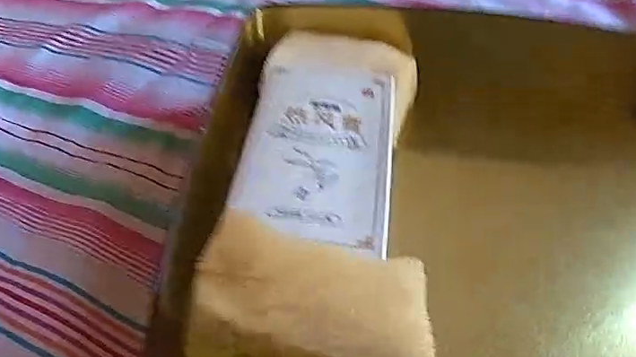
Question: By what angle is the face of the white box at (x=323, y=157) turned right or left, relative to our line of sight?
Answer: Right by 5°.

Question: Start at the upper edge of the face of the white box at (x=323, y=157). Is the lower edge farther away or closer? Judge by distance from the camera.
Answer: Closer.

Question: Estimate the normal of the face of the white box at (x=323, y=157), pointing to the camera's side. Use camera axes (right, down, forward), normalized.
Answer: [0.05, -0.70, -0.72]

